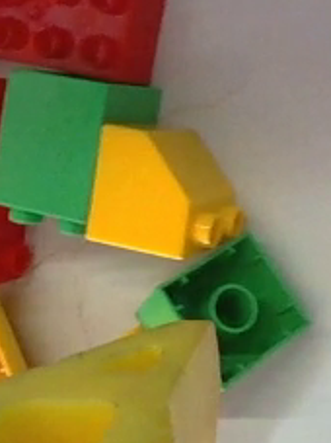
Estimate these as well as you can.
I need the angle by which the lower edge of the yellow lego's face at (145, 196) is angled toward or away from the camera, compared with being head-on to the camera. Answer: away from the camera by 5°
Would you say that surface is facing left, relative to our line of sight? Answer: yep
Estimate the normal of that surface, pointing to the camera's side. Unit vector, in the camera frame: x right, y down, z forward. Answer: [-0.46, 0.11, -0.88]
